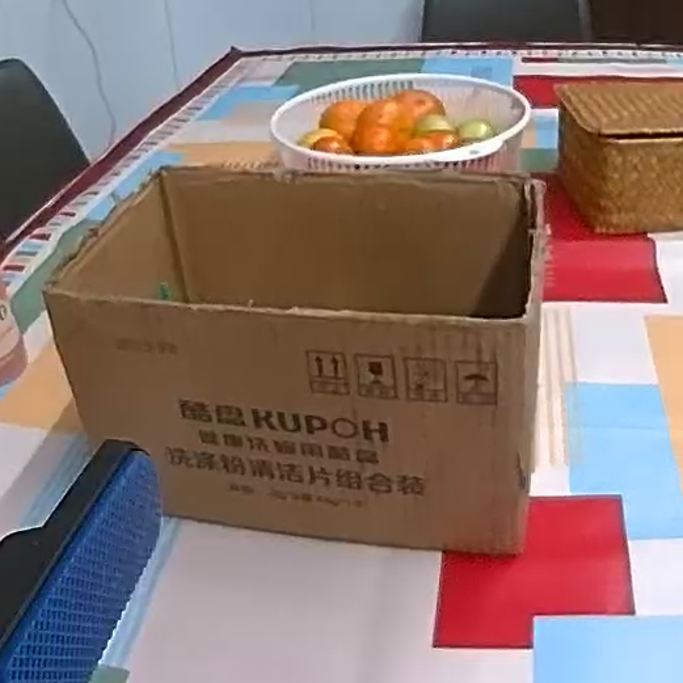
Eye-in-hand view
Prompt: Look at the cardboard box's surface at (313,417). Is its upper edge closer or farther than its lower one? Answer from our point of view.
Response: closer

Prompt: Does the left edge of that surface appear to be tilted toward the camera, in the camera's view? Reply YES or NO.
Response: NO

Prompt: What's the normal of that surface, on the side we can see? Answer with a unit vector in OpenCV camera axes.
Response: x=-0.24, y=0.60, z=-0.77

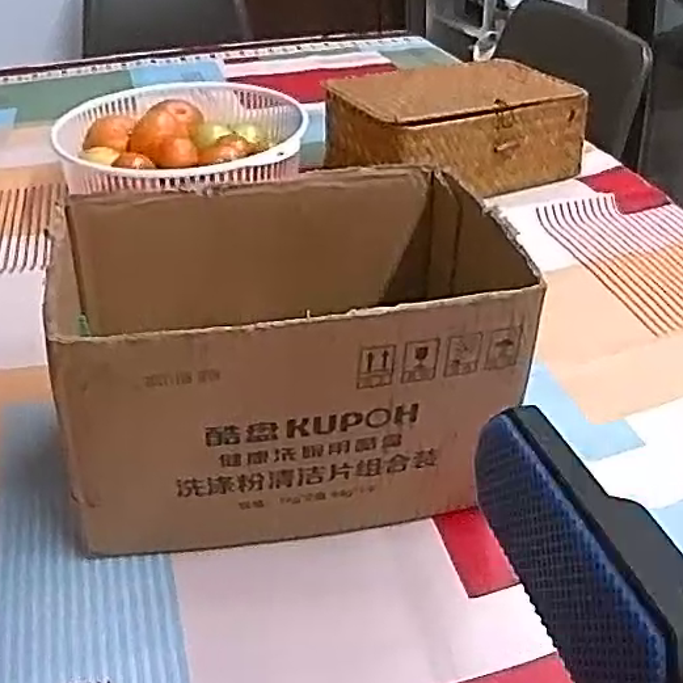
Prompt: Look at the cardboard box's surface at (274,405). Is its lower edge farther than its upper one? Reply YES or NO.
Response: YES

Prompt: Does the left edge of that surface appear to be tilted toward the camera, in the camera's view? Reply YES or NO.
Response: YES

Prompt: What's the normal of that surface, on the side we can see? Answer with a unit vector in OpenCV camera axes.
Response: x=0.23, y=0.59, z=-0.77

